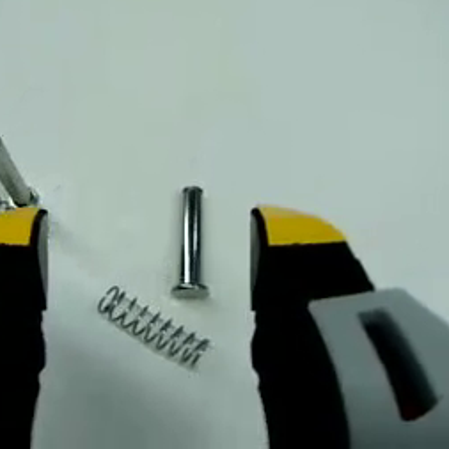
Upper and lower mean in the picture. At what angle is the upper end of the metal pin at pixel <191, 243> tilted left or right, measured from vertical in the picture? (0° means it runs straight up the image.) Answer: 2 deg right
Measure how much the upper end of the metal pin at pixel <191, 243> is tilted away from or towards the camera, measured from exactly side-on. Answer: 28 deg away from the camera
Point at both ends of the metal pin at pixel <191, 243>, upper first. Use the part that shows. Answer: <192, 187> and <189, 299>
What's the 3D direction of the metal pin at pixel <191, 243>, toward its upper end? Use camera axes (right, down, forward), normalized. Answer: (-0.05, -0.87, 0.50)
